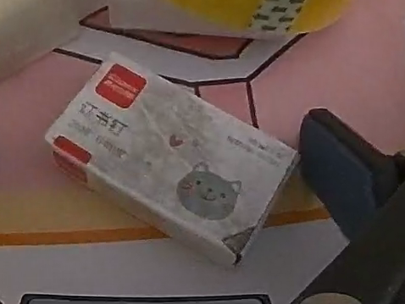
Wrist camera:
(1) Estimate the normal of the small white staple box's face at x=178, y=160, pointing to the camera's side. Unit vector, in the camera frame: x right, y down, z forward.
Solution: [0.06, -0.35, -0.93]
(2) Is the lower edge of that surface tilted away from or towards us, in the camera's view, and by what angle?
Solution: 20° towards us
